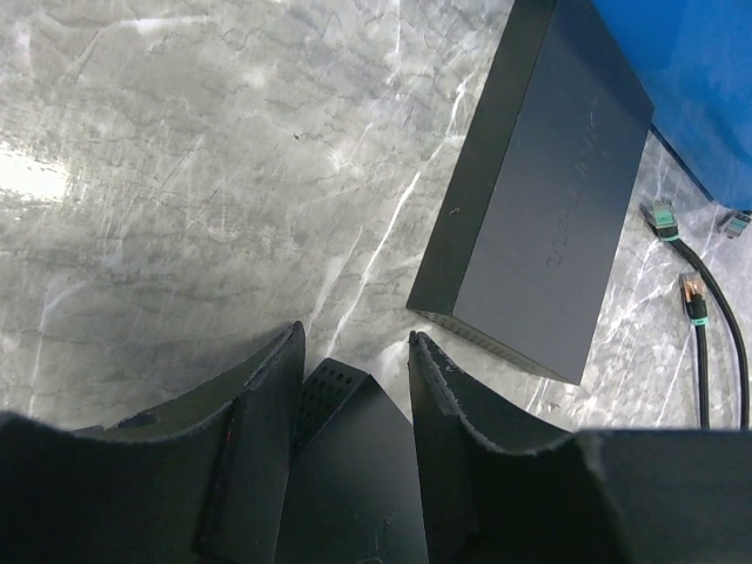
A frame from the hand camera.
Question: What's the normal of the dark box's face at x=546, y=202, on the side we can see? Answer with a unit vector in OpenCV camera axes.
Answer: (0.59, 0.06, -0.80)

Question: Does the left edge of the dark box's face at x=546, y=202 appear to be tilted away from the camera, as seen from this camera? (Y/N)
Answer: N

